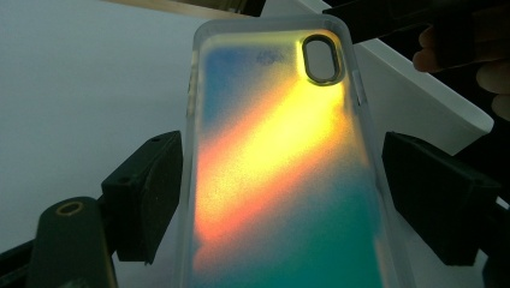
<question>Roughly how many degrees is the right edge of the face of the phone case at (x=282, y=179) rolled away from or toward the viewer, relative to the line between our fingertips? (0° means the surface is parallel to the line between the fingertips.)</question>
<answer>toward by 2 degrees</answer>
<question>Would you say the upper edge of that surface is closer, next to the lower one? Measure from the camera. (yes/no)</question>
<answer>no</answer>
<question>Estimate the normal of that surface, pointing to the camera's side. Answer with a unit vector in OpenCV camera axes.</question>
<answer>x=-0.02, y=-0.46, z=-0.89</answer>
